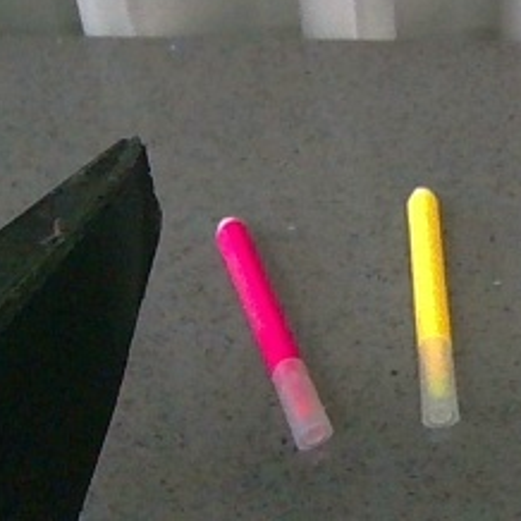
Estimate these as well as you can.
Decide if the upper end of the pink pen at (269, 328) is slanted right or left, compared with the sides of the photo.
Left.
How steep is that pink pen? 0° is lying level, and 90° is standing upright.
3°.
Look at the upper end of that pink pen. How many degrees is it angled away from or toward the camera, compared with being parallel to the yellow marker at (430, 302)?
Away by 6°.
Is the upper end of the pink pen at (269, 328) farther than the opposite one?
Yes.
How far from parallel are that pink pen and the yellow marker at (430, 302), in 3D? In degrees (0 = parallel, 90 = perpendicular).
22°.
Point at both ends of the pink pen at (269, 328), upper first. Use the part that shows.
(224, 219) and (317, 445)
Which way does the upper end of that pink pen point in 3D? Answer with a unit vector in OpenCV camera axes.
(-0.32, -0.69, 0.65)
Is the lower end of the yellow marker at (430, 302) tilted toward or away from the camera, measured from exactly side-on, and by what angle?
Toward by 33°.
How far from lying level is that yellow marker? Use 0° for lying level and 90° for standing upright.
8°.
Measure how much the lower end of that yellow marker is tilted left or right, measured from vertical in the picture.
Right by 5°.
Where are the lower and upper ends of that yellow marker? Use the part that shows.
(441, 426) and (420, 187)
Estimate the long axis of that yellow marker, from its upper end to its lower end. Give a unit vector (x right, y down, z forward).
(-0.04, 0.82, -0.57)
